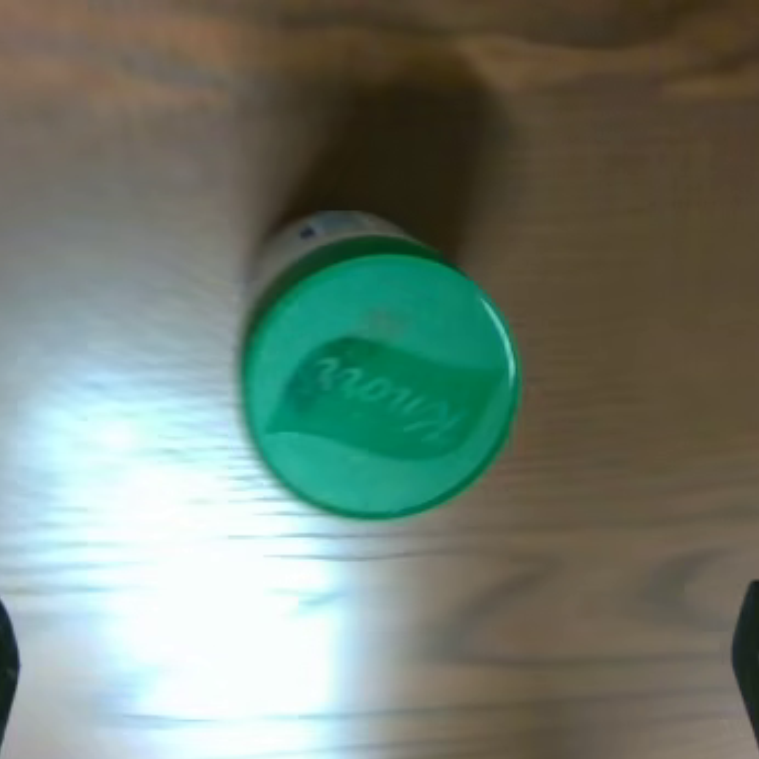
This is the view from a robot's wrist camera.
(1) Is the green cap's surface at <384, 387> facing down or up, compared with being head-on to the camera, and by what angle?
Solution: 16° down
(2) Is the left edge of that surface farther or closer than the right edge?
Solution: closer
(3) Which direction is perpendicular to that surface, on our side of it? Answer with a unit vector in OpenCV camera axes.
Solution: [0.15, 0.26, -0.95]
